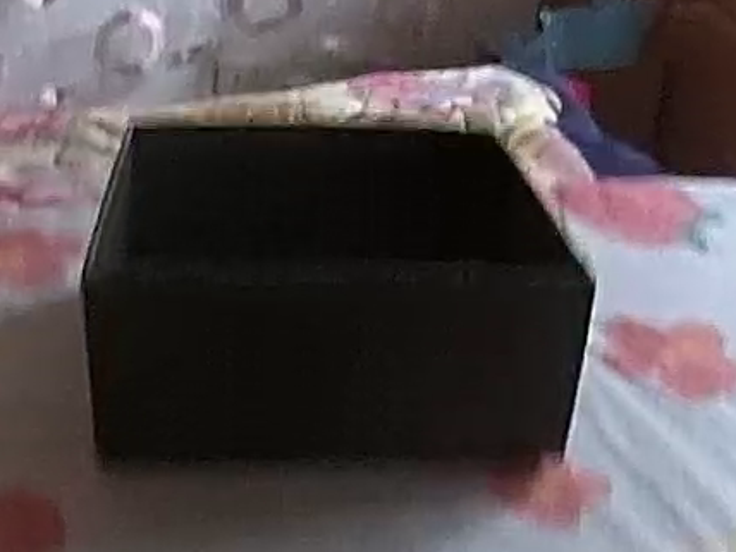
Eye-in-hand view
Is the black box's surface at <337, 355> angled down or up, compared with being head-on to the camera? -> Down.
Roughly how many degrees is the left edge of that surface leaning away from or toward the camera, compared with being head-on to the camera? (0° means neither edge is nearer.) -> Toward the camera by 6 deg.
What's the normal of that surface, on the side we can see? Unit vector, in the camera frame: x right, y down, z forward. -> [0.11, 0.44, -0.89]
